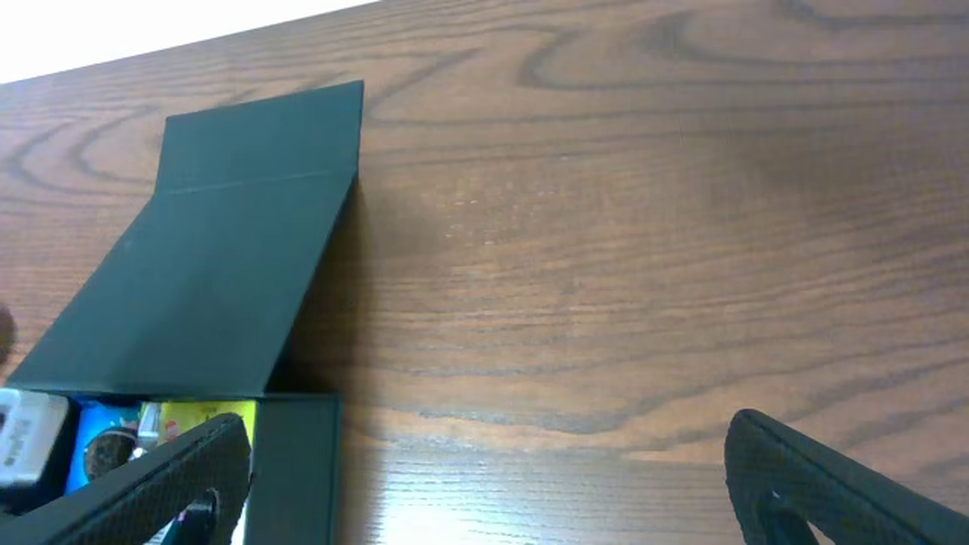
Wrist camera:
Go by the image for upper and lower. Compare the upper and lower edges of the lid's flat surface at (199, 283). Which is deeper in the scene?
upper
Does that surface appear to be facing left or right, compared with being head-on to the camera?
left
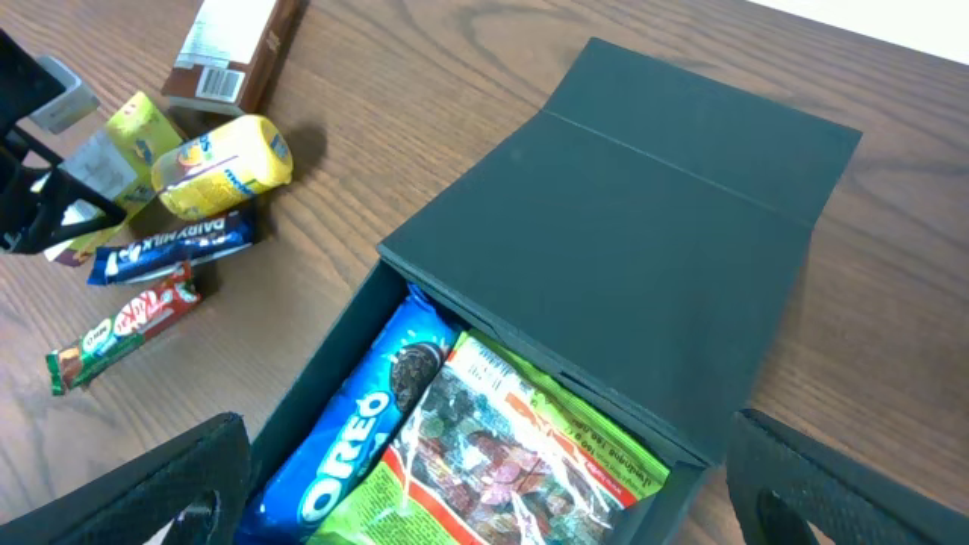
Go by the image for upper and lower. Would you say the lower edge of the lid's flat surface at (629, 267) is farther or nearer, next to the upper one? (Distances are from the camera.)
nearer
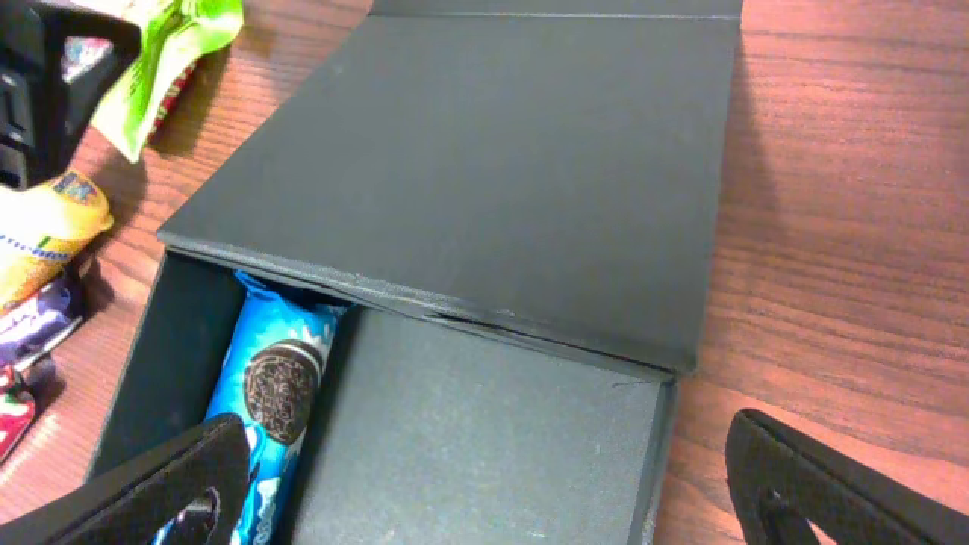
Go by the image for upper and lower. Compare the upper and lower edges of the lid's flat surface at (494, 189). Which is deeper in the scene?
upper
